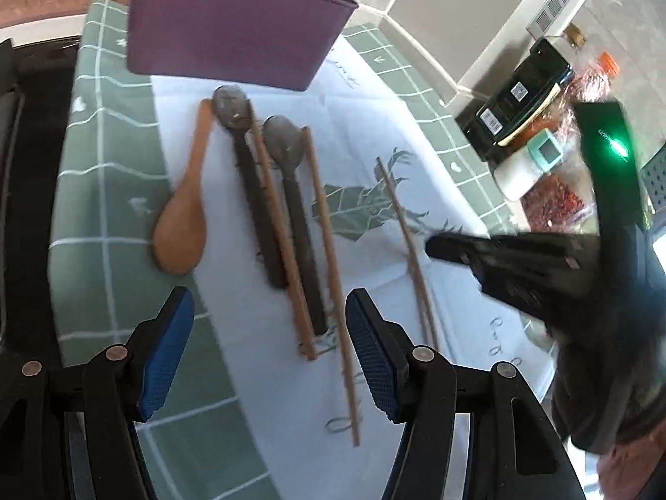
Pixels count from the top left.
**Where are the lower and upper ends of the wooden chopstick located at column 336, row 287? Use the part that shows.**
column 356, row 446 and column 305, row 127

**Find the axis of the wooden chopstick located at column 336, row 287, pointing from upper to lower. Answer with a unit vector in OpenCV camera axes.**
(0.17, 0.91, -0.38)

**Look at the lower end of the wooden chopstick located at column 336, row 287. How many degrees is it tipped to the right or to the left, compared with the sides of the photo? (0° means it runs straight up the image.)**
to the right by 9 degrees

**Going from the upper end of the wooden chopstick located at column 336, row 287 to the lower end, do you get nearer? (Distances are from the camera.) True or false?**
true

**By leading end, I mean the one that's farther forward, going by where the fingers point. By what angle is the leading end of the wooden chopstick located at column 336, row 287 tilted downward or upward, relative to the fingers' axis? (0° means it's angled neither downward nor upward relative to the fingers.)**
upward by 43 degrees

